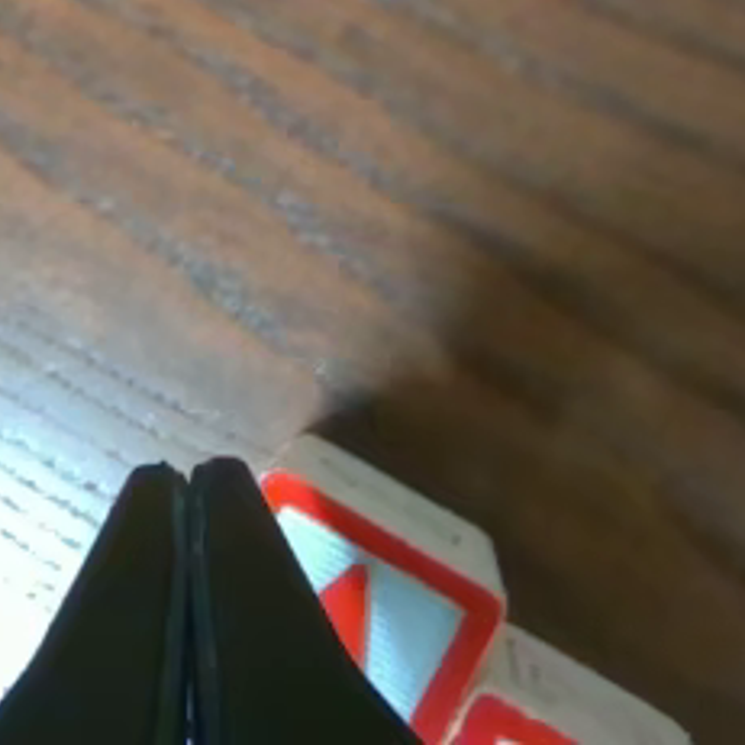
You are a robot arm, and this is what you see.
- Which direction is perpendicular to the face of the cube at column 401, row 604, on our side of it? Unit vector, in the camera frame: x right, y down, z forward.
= [0.06, -0.21, -0.98]
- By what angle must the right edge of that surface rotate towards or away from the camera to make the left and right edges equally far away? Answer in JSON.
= {"turn": "towards", "degrees": 5}
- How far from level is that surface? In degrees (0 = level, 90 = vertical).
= 18°
